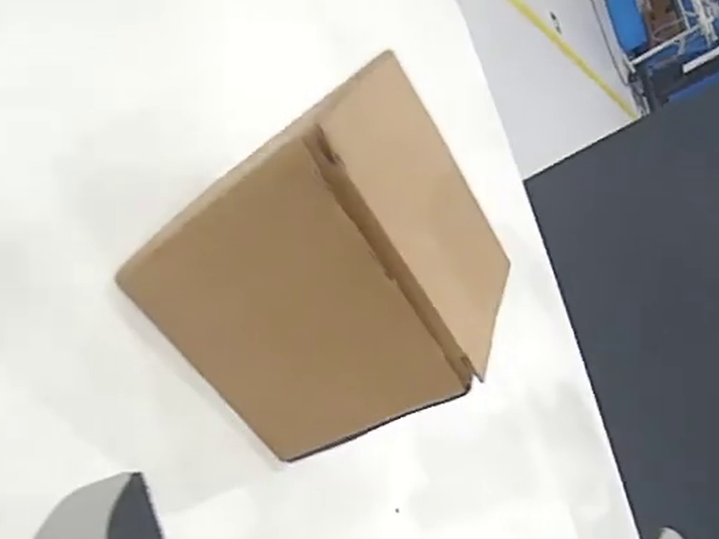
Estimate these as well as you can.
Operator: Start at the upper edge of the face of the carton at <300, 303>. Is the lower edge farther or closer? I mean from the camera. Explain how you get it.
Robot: Normal (right, down, forward): x=-0.27, y=0.43, z=-0.86
Result: Farther.
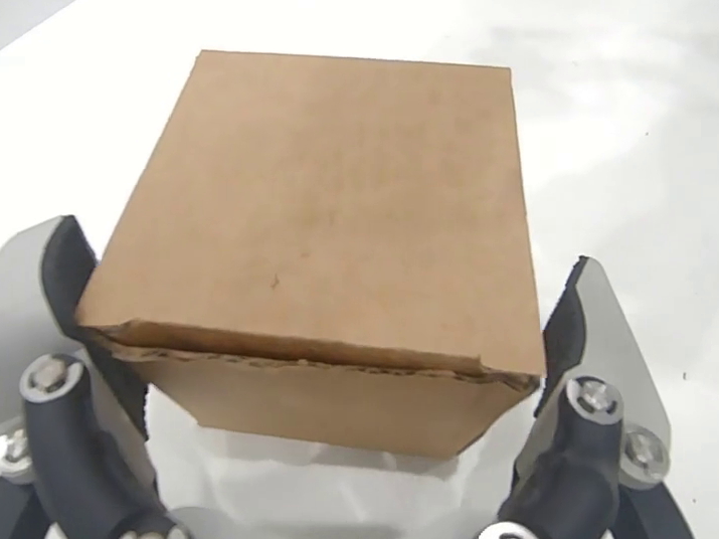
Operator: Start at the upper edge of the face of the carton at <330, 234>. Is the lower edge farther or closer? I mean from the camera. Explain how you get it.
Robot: Normal (right, down, forward): x=-0.02, y=-0.44, z=-0.90
Result: Closer.
